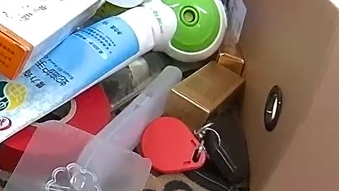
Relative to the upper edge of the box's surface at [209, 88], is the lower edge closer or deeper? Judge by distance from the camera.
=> Closer
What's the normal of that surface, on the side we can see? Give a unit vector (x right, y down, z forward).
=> (0.30, -0.84, -0.45)
